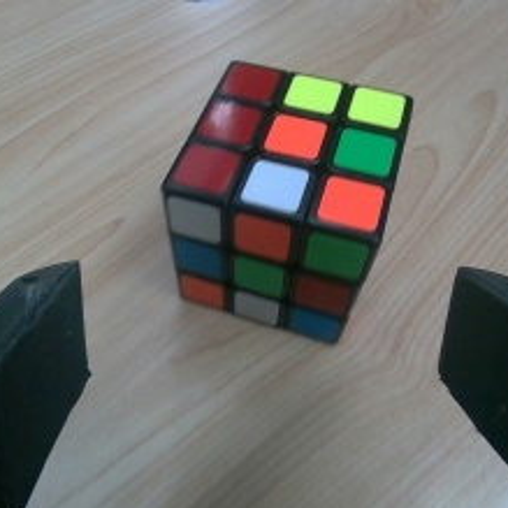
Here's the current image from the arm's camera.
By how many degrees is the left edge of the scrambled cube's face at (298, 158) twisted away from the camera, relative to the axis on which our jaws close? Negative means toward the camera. 2
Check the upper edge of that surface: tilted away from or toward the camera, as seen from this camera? away from the camera
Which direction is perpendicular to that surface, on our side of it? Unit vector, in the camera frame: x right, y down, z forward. x=0.02, y=-0.55, z=-0.84
